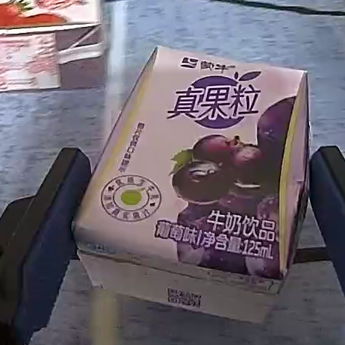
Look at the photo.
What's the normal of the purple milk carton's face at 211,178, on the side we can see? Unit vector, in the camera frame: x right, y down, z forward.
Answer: [-0.01, -0.58, -0.82]
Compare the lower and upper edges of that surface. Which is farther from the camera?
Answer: the upper edge
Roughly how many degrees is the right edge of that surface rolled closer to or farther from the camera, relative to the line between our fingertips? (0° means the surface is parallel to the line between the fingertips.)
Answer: farther from the camera by 1°
